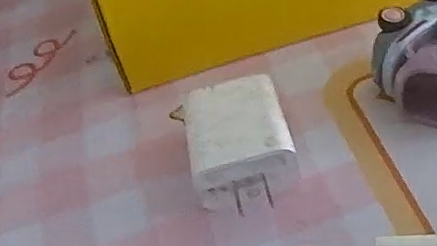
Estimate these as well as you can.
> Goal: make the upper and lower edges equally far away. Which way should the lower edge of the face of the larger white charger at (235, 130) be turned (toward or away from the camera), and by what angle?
turn it away from the camera by 45 deg
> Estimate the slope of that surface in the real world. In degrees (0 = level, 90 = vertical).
1 deg
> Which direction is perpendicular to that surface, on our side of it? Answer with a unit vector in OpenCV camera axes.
[-0.24, -0.70, -0.67]
